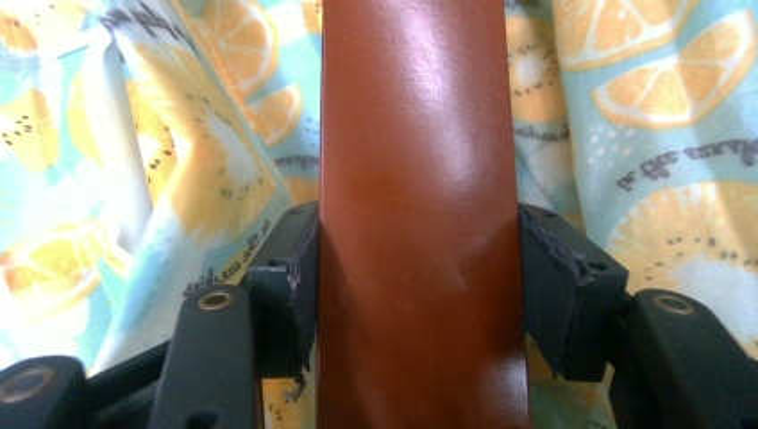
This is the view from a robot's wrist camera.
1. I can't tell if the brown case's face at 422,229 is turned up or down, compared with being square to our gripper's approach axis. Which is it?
up
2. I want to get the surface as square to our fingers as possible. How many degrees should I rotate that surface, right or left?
turn it 1 degree left
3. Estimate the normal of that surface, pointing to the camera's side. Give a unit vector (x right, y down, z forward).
x=0.03, y=-0.16, z=-0.99
